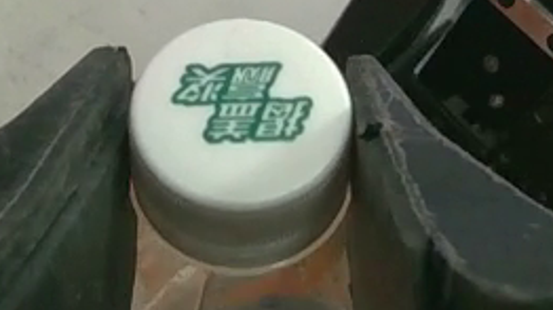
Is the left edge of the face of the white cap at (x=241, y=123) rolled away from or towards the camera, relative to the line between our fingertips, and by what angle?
1 deg towards
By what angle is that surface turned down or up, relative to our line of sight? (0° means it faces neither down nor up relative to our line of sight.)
29 deg up
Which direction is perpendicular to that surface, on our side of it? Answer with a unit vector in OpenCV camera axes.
(0.01, -0.46, -0.89)
